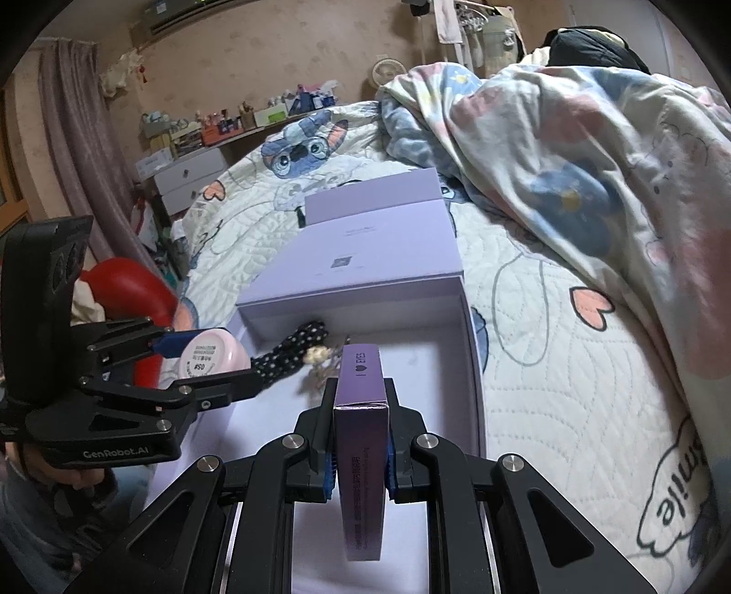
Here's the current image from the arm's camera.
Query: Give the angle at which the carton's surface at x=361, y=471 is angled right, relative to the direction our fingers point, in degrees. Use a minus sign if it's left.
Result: -2
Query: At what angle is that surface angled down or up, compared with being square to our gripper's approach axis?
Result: 1 degree up
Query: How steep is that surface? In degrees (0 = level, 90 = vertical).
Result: 57 degrees
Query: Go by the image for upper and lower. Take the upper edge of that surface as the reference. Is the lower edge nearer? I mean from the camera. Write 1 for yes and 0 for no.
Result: 0
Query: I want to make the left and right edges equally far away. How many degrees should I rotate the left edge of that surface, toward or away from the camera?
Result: turn it 2 degrees toward the camera
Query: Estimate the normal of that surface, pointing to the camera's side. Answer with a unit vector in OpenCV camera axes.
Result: [-0.01, 0.19, -0.98]
